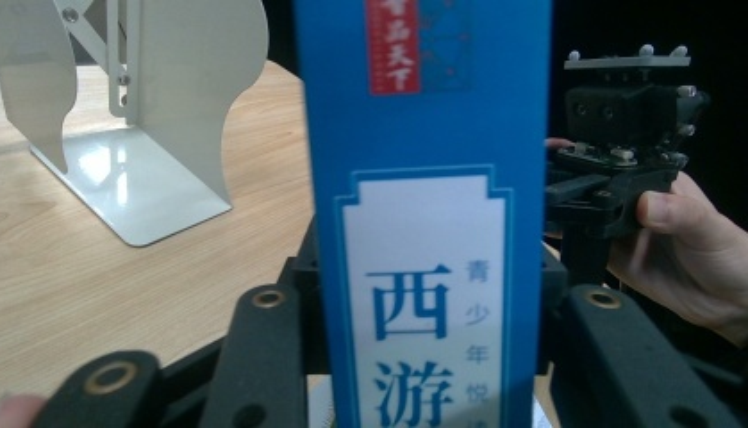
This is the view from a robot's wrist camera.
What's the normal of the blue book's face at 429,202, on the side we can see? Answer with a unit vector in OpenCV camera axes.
[-0.03, 0.28, -0.96]
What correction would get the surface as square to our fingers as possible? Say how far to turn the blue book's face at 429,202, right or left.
Turn it 2° right
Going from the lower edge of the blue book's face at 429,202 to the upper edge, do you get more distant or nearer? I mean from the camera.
Nearer
